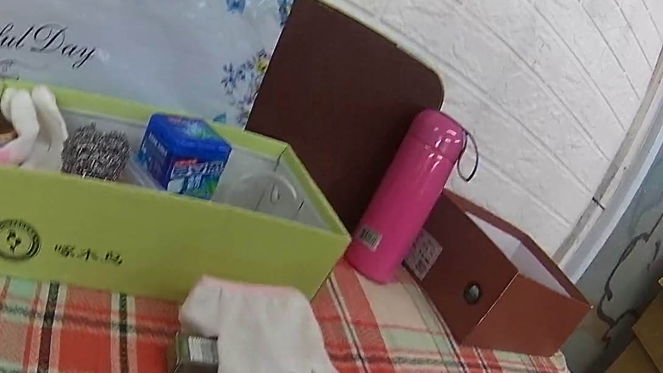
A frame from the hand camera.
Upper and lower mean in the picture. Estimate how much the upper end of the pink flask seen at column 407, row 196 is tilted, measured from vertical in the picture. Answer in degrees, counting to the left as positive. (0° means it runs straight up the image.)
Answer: -27
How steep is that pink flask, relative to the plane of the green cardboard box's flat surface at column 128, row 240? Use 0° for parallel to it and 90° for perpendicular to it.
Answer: 14°
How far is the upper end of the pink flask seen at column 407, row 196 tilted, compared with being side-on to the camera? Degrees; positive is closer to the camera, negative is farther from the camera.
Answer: 1
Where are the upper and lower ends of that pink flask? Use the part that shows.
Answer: column 447, row 115 and column 364, row 275
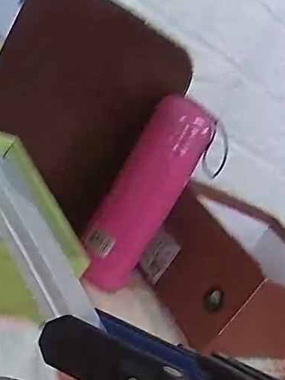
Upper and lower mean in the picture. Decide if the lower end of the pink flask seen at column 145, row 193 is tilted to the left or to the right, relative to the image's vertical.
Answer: left
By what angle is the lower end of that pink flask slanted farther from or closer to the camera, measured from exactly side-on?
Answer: farther by 4°
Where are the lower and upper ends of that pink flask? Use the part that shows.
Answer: column 90, row 282 and column 195, row 102
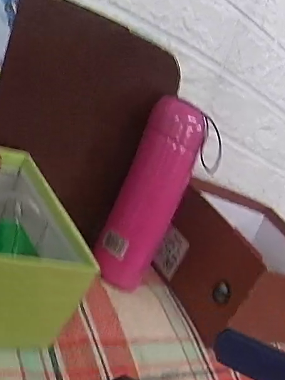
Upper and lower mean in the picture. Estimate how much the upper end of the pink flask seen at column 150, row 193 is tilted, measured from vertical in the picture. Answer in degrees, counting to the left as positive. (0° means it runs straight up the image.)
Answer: -24
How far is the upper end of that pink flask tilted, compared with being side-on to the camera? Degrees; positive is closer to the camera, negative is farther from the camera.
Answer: 4
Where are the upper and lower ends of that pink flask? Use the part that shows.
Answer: column 185, row 101 and column 107, row 281
